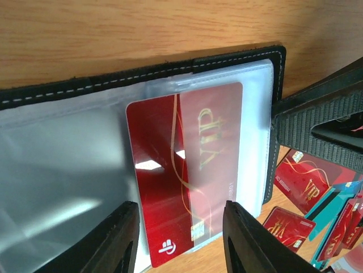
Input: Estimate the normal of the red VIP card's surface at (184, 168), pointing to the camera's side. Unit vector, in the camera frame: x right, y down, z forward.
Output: x=0.47, y=0.34, z=-0.82
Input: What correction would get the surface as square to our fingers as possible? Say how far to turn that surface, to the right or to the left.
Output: Turn it 29 degrees left
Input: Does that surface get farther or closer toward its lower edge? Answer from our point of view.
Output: Farther
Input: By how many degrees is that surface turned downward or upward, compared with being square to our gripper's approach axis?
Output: 4 degrees up
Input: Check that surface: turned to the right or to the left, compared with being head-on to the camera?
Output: Right
